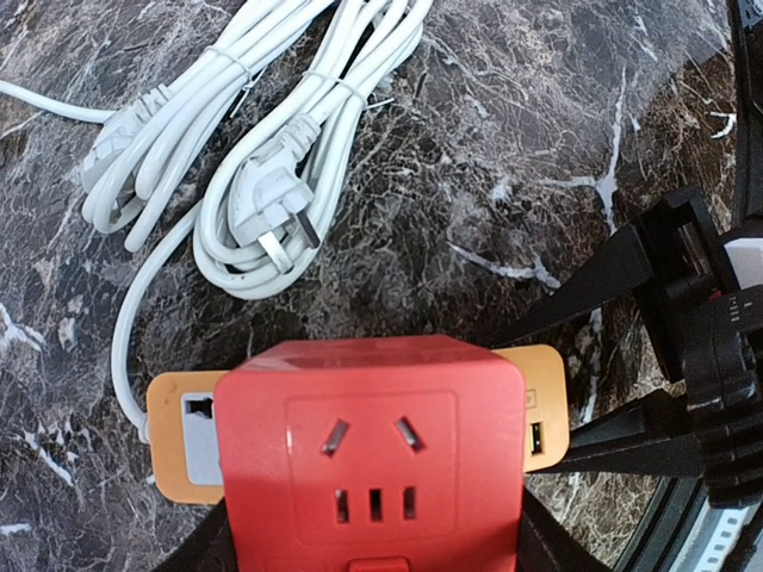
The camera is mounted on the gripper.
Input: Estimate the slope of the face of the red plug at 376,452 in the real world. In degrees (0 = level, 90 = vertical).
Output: 5 degrees
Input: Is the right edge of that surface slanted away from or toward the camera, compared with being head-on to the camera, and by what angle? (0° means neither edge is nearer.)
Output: away from the camera by 3 degrees
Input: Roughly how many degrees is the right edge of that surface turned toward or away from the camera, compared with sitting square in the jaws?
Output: away from the camera by 3 degrees
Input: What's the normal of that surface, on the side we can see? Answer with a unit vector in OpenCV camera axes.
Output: [0.06, -0.04, -1.00]
